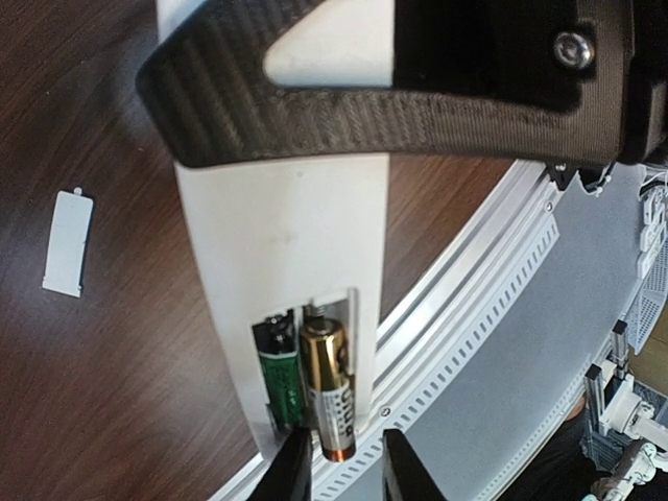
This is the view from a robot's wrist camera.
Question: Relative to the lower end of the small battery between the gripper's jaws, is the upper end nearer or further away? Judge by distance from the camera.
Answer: Nearer.

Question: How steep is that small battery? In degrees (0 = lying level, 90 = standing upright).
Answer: 2 degrees.

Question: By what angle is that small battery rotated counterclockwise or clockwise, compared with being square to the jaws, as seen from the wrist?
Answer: 5 degrees CCW.

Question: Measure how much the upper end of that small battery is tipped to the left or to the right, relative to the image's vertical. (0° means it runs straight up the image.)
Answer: 8 degrees left.

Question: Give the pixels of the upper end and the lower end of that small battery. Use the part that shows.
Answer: <319, 308> and <341, 462>

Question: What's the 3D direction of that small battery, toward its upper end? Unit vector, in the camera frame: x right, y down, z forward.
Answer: (-0.09, -0.93, -0.35)

